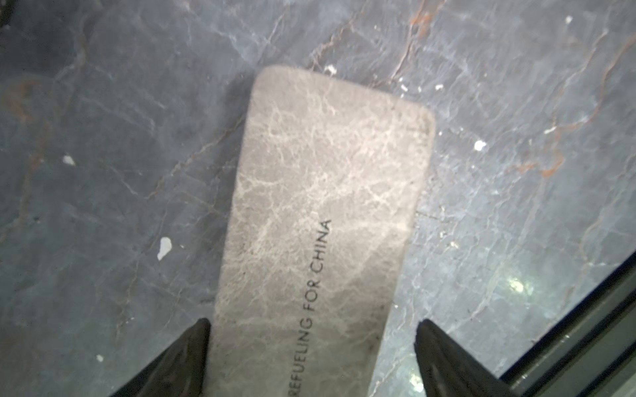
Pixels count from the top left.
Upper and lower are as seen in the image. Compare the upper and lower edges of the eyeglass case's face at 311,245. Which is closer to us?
upper
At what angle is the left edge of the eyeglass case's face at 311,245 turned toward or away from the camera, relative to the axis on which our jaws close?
5° toward
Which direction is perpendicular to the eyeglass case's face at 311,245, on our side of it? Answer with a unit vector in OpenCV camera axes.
(0.10, 0.08, -0.99)
